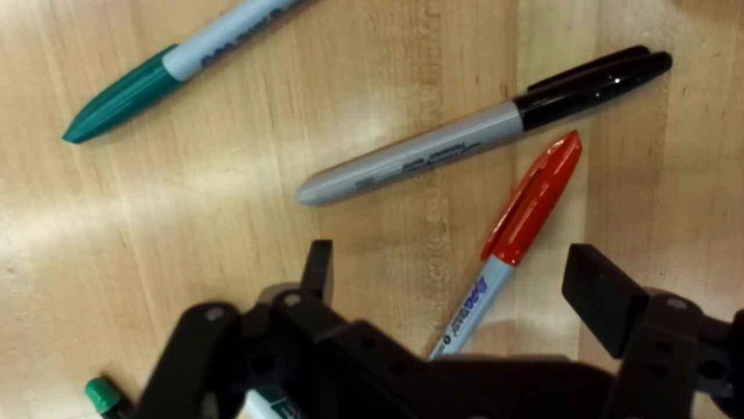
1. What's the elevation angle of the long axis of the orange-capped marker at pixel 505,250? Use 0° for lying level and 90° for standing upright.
3°
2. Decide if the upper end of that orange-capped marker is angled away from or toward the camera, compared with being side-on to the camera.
Toward
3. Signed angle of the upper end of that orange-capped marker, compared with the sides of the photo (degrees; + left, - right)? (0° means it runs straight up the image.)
-30
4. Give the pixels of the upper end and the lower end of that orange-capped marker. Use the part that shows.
575,130 and 439,365
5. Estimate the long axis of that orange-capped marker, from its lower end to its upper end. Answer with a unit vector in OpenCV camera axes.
x=0.41, y=-0.88, z=-0.25
